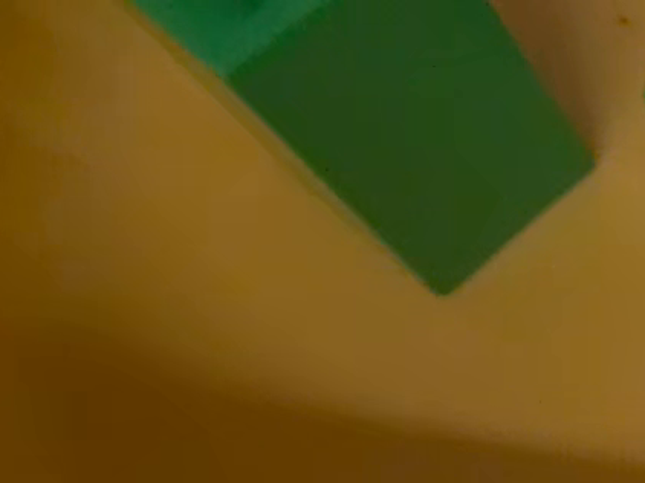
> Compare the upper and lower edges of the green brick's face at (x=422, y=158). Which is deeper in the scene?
Lower
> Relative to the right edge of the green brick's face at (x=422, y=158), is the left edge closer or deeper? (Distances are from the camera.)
Closer
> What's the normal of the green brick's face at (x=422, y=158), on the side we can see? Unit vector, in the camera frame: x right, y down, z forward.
x=0.52, y=0.50, z=-0.69
